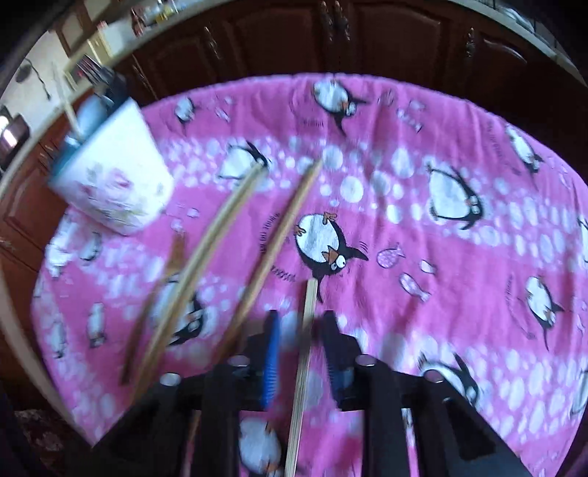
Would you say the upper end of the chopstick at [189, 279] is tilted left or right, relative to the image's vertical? Right
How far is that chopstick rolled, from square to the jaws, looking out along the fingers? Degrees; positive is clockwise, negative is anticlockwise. 28
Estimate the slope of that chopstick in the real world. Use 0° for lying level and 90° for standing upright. 0°
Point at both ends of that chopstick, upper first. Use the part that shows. [262, 164] and [136, 402]
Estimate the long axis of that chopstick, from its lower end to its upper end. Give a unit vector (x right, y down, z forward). (0.40, -0.82, 0.41)
